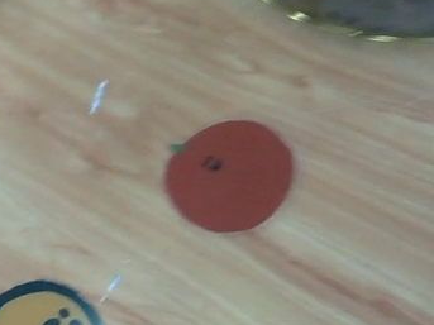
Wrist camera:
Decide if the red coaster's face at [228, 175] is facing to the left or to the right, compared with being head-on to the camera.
right

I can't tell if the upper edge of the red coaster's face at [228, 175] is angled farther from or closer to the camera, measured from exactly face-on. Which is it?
farther

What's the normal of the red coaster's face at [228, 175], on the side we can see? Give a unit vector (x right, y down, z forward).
[0.23, -0.22, -0.95]

